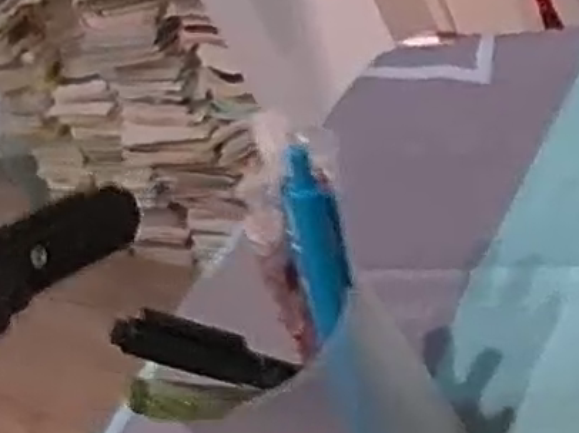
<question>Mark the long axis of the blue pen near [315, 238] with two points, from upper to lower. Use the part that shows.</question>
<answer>[295, 141] and [339, 335]</answer>
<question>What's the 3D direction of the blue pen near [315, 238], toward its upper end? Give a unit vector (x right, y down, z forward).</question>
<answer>(-0.22, -0.91, -0.35)</answer>
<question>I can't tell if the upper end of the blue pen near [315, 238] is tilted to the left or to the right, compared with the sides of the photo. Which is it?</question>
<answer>To the left.</answer>
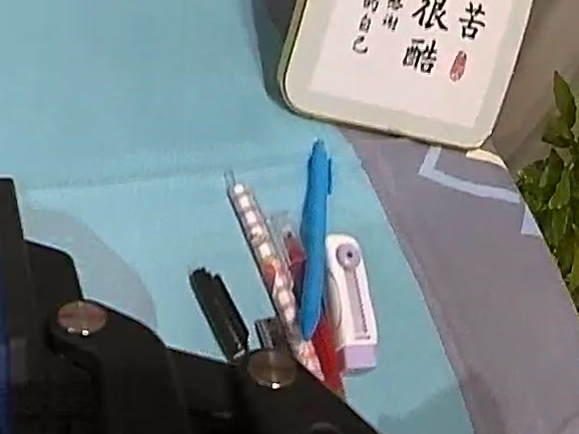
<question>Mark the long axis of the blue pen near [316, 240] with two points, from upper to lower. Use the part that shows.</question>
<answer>[317, 140] and [307, 339]</answer>
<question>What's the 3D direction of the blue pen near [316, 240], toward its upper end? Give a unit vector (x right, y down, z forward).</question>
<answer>(0.04, -0.72, 0.70)</answer>
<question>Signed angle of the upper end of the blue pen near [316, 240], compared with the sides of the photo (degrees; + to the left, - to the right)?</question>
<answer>-3</answer>
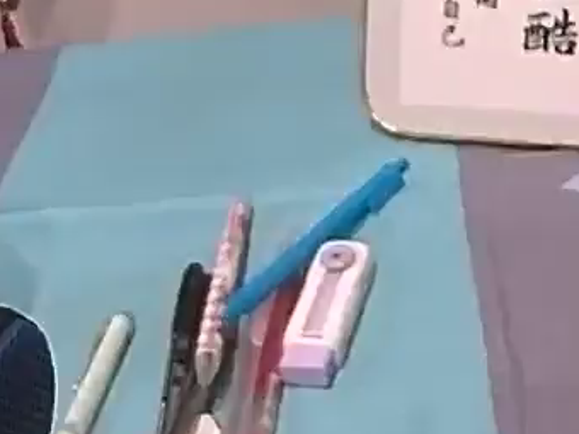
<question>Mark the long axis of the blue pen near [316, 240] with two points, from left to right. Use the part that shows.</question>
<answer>[222, 315] and [409, 164]</answer>
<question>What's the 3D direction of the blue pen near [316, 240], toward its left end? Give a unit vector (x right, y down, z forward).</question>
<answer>(-0.61, 0.47, -0.64)</answer>
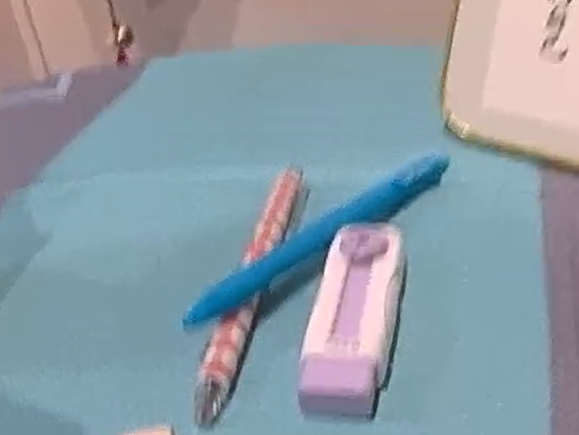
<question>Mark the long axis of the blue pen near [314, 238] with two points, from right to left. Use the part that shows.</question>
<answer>[449, 159] and [184, 325]</answer>
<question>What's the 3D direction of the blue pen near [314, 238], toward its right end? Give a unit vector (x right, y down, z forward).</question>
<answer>(0.67, -0.40, 0.63)</answer>
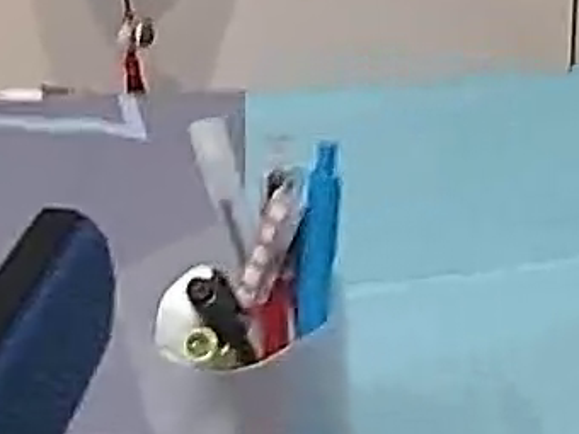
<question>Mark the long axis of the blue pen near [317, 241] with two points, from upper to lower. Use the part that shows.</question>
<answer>[325, 142] and [309, 340]</answer>
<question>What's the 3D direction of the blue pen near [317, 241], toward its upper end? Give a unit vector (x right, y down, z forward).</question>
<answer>(0.08, -0.97, -0.23)</answer>
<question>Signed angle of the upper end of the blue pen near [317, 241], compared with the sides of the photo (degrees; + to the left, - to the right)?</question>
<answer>-5</answer>
